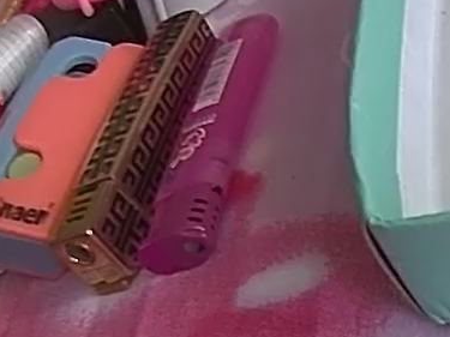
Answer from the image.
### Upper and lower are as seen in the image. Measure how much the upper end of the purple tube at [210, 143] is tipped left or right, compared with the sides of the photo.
19 degrees right

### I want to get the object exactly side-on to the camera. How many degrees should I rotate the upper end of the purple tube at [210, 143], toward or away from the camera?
turn it 44 degrees toward the camera

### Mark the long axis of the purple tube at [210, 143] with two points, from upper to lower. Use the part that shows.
[261, 13] and [169, 277]

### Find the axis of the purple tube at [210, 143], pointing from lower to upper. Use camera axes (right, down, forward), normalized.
[0.21, -0.73, 0.65]

